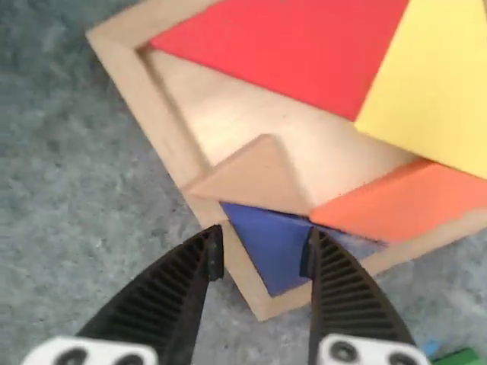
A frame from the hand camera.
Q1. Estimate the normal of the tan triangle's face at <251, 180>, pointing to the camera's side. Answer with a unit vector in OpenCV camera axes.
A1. [0.10, 0.38, -0.92]

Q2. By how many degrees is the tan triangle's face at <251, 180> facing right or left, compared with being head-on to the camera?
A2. 8 deg right

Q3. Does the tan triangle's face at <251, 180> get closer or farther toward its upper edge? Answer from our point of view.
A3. Closer

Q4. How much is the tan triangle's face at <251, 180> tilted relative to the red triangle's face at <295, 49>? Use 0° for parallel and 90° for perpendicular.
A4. 3 deg

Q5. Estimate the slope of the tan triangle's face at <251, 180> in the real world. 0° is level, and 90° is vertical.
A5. 3 deg

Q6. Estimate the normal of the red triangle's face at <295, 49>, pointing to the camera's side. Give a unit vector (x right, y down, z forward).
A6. [0.05, 0.34, -0.94]

